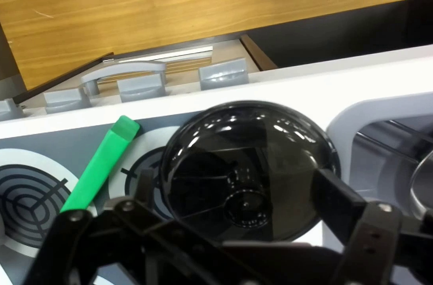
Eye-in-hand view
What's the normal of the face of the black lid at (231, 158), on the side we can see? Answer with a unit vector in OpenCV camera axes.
x=0.00, y=0.36, z=-0.93
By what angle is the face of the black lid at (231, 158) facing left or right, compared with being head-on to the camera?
3° right
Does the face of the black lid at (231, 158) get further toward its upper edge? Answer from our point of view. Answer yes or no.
No
